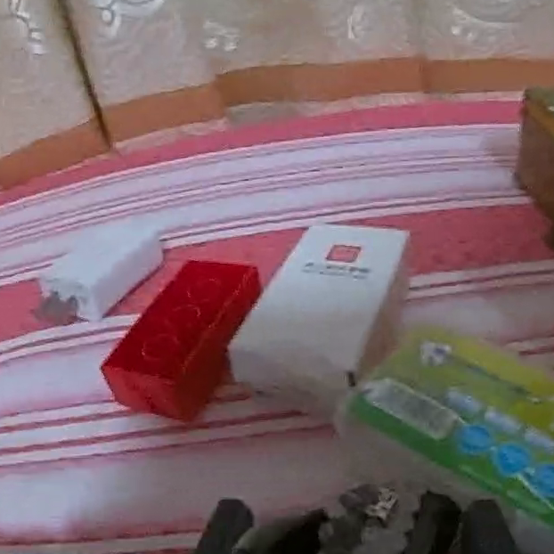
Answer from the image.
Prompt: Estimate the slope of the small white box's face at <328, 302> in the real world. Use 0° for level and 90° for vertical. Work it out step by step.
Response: Normal (right, down, forward): (-0.13, -0.80, -0.59)
Up: (-0.15, -0.81, -0.57)
Result: 1 degree

